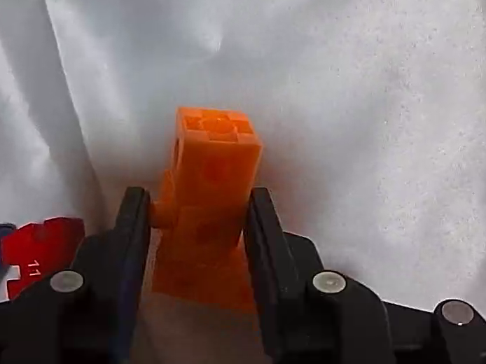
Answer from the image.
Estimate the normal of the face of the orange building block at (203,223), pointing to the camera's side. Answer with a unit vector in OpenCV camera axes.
x=0.08, y=0.45, z=-0.89

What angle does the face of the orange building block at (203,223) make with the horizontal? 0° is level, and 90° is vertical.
35°

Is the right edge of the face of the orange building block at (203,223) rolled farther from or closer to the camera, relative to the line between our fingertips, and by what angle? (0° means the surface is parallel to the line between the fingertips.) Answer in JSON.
{"direction": "closer", "degrees": 1}

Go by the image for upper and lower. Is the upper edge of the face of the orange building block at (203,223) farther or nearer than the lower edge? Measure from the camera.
Nearer

